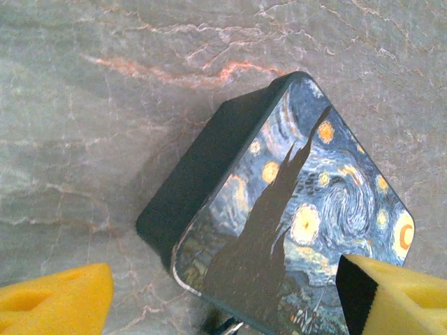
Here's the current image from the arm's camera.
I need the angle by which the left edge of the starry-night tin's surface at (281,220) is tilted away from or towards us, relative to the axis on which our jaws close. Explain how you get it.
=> Normal (right, down, forward): x=0.51, y=0.04, z=-0.86
Line between the fingertips: x=1.00, y=-0.02, z=-0.01
Result: 31 degrees towards.
